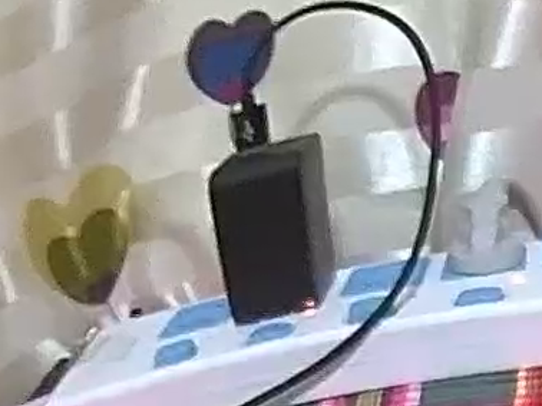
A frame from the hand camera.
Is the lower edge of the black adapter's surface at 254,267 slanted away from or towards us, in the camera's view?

Away.

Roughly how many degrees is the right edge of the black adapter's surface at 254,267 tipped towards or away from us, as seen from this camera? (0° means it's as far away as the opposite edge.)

Towards by 9°.

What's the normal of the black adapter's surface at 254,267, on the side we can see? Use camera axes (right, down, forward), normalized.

[-0.15, 0.29, -0.95]

